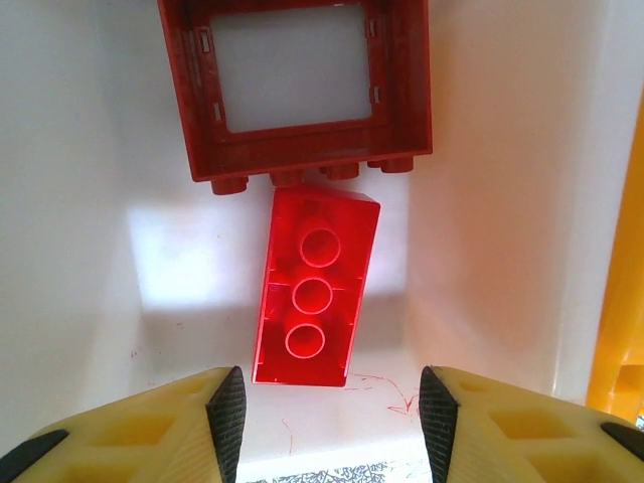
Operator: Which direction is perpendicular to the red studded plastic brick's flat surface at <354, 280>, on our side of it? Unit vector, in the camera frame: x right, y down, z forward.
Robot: [0.07, 0.24, -0.97]
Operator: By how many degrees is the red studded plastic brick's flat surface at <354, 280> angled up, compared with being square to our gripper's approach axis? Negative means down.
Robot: 12
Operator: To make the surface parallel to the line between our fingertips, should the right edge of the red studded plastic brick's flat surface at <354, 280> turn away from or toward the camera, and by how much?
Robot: turn it toward the camera by 5°
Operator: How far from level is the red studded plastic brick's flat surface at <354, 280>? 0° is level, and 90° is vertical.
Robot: 5°
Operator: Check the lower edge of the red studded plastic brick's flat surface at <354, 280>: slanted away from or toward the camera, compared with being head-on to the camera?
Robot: away
